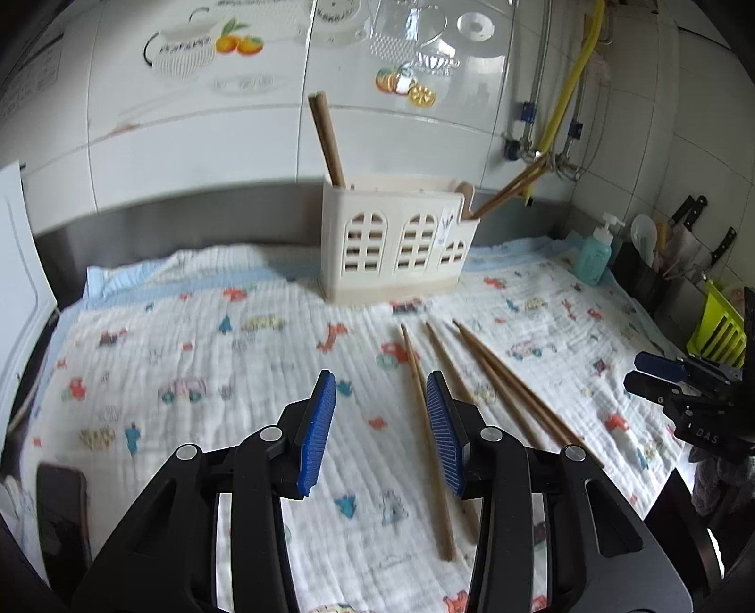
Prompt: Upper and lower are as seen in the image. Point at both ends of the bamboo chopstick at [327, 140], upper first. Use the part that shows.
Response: [314, 93] and [340, 188]

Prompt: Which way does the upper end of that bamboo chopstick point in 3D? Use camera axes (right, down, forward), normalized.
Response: [-0.13, -0.49, -0.86]

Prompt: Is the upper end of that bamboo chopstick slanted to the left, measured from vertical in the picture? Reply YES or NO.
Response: YES

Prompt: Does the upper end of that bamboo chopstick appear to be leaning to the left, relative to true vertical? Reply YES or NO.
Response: YES

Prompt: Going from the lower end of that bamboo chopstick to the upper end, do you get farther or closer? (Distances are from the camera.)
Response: closer

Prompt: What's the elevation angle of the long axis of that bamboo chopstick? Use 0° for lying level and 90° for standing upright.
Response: 64°

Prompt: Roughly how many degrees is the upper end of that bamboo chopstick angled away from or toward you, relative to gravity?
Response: 20° toward

